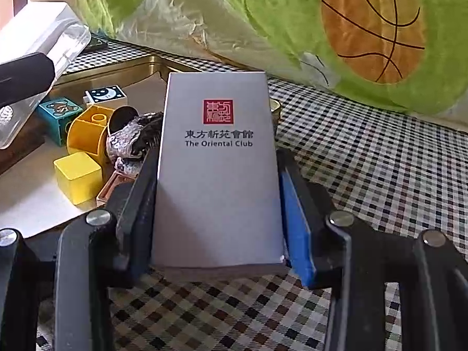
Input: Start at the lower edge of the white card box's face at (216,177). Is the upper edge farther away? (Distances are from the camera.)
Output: yes
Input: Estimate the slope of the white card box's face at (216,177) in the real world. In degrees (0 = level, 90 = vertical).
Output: 29 degrees
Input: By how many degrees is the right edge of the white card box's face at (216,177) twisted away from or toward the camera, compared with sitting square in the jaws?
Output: toward the camera by 1 degree
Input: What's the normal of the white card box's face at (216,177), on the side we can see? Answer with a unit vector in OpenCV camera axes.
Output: x=0.03, y=-0.37, z=-0.93
